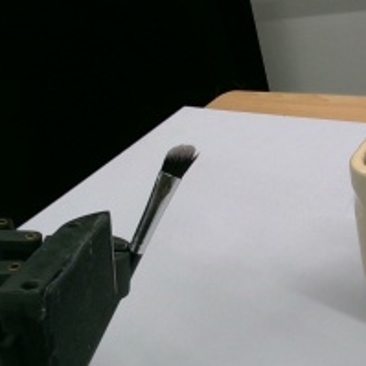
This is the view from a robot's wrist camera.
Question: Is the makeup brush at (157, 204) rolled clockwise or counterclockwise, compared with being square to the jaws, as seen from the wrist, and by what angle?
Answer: CW by 26 deg.

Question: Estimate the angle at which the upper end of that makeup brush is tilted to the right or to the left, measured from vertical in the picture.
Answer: Right by 25 deg.

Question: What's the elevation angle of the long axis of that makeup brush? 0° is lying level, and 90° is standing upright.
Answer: 43 deg.

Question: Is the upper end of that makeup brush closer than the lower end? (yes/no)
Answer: Yes.

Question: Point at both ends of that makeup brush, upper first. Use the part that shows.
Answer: (186, 143) and (127, 266)

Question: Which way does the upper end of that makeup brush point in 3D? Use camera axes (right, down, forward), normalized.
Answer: (0.42, -0.86, -0.30)

